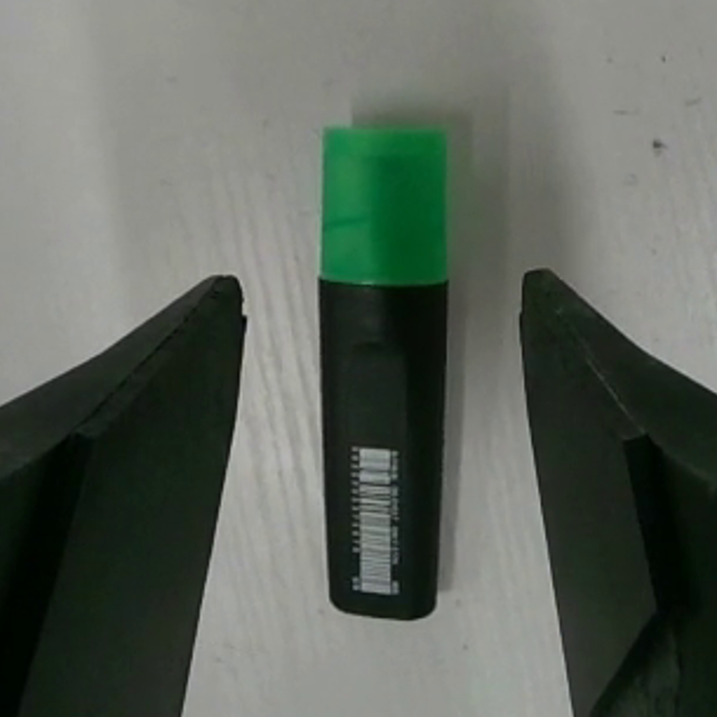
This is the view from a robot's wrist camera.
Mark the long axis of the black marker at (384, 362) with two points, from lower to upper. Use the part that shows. (382, 619) and (386, 128)
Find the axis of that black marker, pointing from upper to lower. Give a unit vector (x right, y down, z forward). (0.00, 0.96, 0.28)
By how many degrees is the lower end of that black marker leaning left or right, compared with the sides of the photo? 0 deg
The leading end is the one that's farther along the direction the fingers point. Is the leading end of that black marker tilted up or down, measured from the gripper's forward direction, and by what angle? 45 deg up
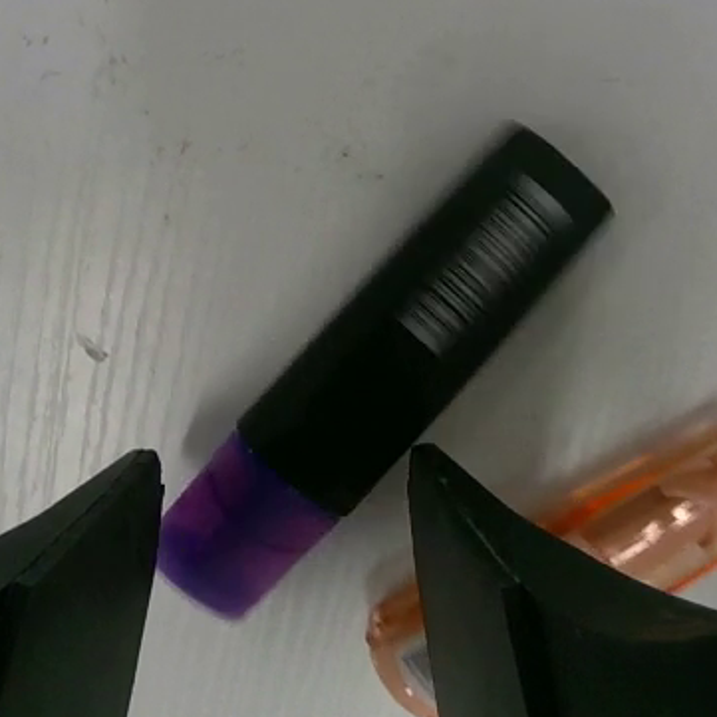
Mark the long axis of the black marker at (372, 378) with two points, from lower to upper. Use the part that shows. (186, 596) and (561, 154)
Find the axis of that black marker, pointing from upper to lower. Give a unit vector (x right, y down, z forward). (-0.64, 0.76, 0.11)
